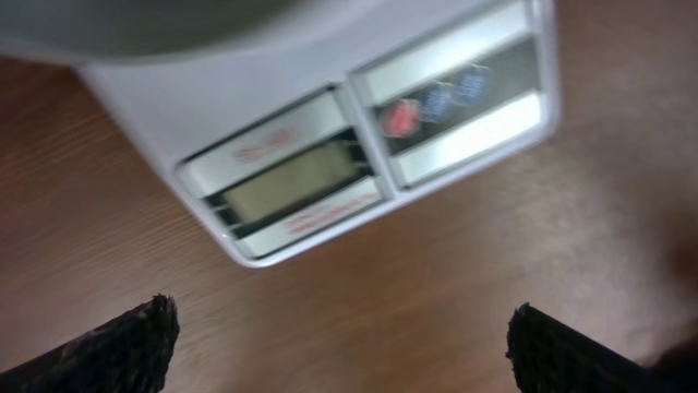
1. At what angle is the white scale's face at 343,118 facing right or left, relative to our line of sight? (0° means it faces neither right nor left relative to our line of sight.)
Right by 9°.
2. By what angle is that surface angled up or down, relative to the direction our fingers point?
Down by 4°.
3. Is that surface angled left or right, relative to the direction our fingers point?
Right.
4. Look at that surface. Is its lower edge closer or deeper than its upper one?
Deeper.
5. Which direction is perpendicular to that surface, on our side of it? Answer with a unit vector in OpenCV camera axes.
[0.16, 0.50, -0.85]
